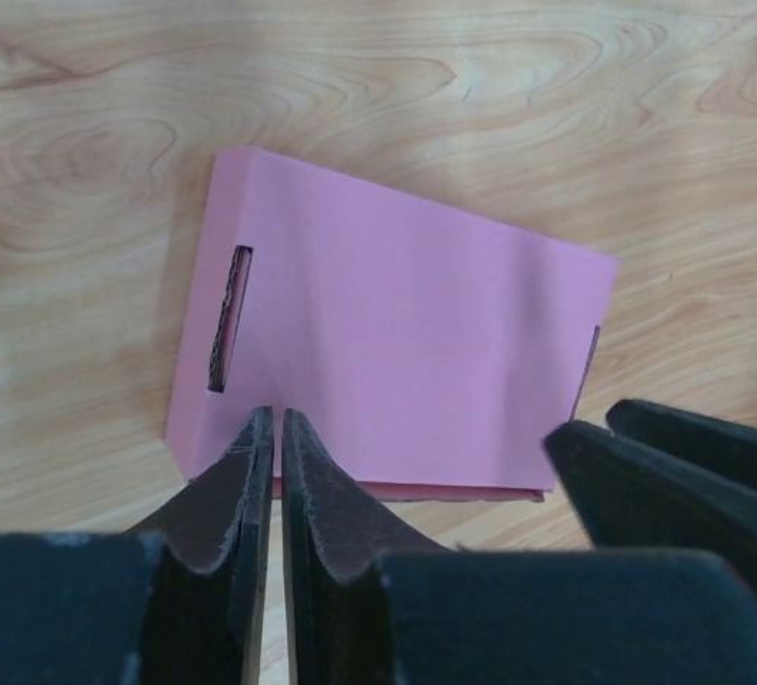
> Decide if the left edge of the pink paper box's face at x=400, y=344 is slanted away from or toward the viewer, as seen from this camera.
toward the viewer
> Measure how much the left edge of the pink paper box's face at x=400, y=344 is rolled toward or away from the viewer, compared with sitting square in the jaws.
toward the viewer by 24 deg
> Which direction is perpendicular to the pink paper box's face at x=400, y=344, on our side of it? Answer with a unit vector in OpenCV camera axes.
[0.55, 0.13, -0.83]
